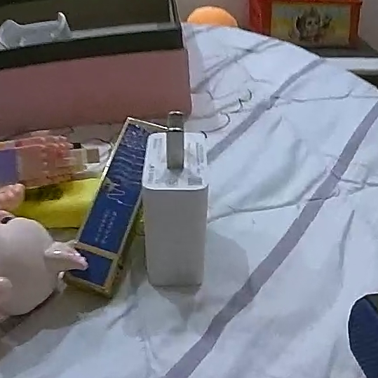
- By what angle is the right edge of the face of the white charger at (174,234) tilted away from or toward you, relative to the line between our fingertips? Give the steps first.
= Normal (right, down, forward): x=0.02, y=0.52, z=-0.86
Line between the fingertips: x=1.00, y=0.00, z=0.06
Result: 2° toward.
